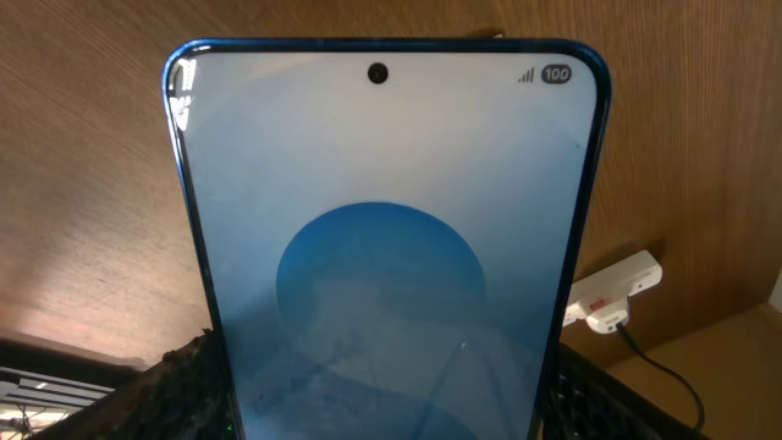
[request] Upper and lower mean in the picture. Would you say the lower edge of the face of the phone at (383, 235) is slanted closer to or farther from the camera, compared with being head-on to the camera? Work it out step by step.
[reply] Normal (right, down, forward): (-0.04, 0.39, -0.92)
Result: Farther.
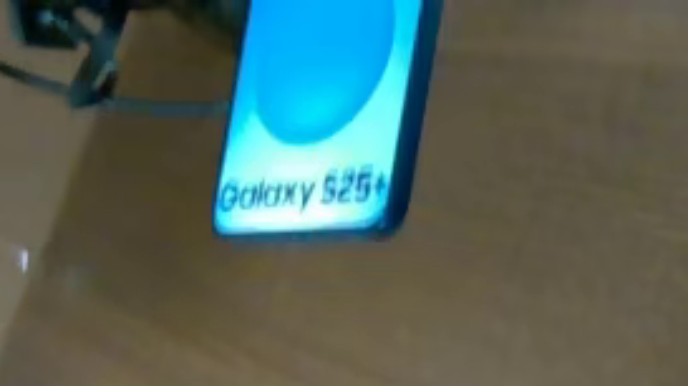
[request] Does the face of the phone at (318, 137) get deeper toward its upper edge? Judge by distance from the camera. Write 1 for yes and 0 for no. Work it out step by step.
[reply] Normal (right, down, forward): (-0.63, -0.31, -0.71)
Result: 1
